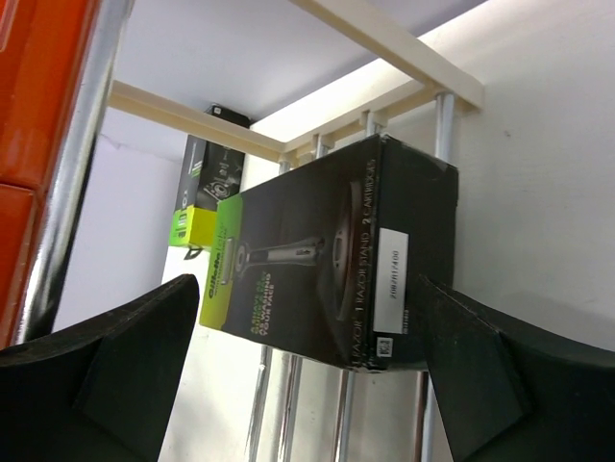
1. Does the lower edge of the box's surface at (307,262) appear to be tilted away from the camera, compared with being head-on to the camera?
No.
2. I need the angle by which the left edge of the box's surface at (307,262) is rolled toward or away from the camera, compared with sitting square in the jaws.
55° away.
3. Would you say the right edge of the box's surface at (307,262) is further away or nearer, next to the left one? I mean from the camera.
Nearer.
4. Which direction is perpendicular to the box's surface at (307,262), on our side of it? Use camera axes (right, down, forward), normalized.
[-0.81, -0.20, -0.55]
